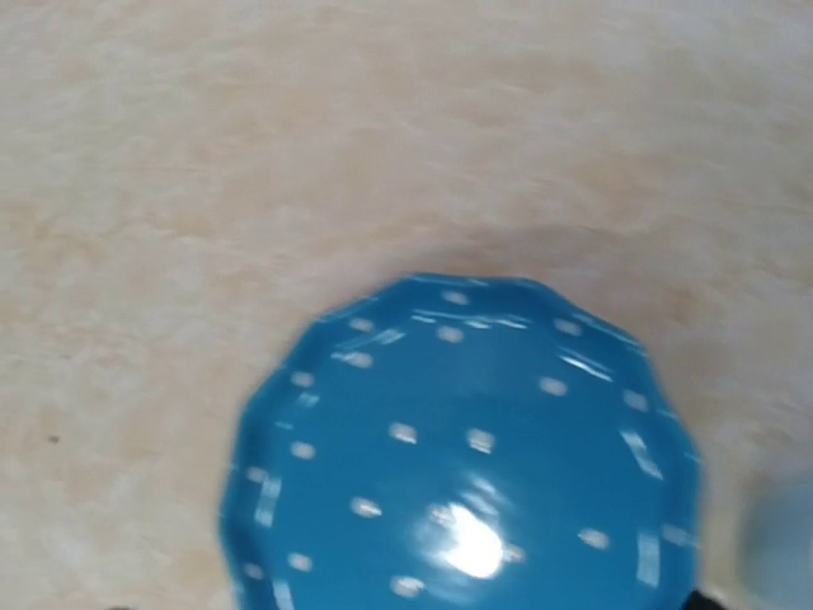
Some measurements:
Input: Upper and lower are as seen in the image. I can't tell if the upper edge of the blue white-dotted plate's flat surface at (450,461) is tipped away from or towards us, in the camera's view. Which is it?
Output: Away
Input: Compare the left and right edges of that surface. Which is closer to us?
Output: Right
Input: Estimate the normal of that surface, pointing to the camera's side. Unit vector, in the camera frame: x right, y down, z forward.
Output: x=-0.25, y=-0.36, z=-0.90
